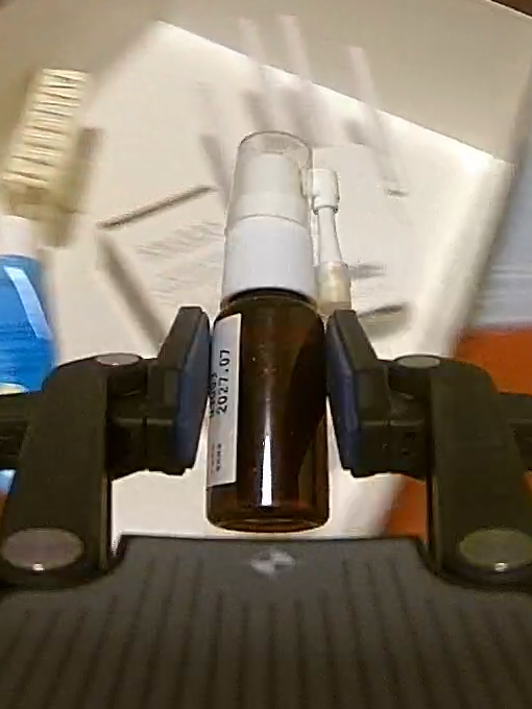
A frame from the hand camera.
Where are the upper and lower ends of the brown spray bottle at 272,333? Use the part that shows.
277,132 and 266,532
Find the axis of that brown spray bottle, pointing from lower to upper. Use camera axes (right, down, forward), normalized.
[0.03, -0.85, 0.52]
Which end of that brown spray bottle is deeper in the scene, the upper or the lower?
the upper end
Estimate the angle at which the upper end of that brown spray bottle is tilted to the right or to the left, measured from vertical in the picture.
2° to the right
